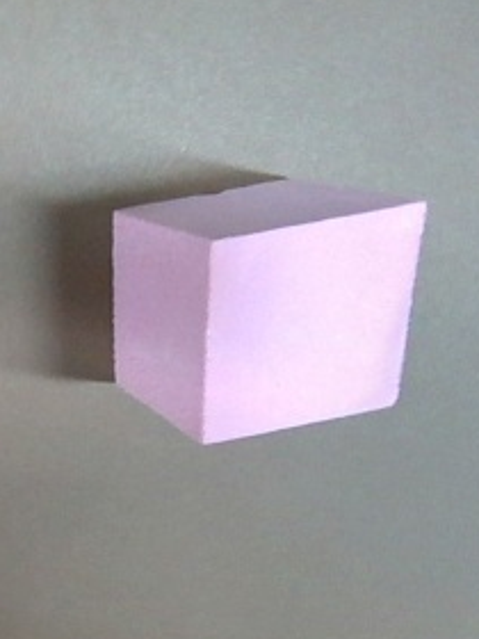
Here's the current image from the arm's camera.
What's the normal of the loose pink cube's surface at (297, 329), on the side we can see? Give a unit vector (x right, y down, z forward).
[0.52, 0.27, -0.81]

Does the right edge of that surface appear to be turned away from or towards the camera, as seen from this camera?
Away

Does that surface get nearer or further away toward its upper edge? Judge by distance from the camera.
Nearer

